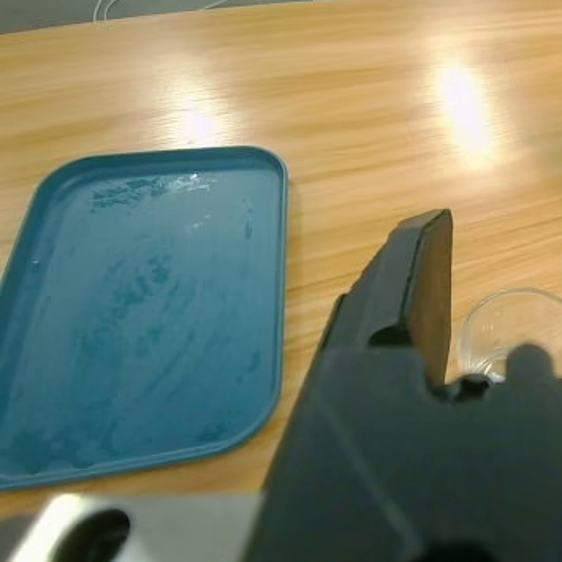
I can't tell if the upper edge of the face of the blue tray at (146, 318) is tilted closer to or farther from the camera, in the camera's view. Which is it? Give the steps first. Normal (right, down, forward): (-0.25, -0.51, -0.82)
Result: farther from the camera
